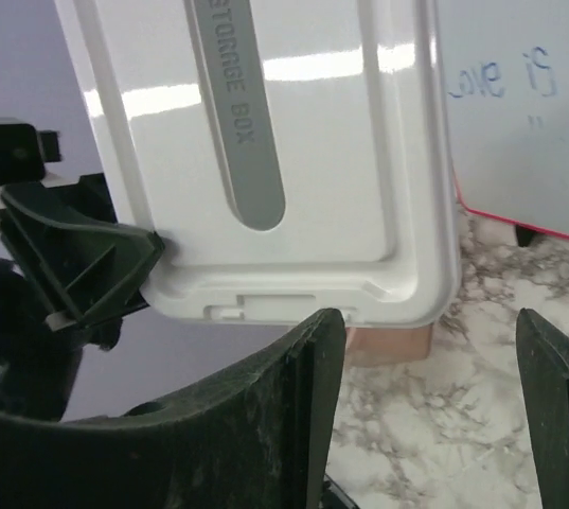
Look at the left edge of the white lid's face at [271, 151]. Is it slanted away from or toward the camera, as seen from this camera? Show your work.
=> Normal (right, down, forward): [-0.54, 0.30, -0.78]
Result: away from the camera
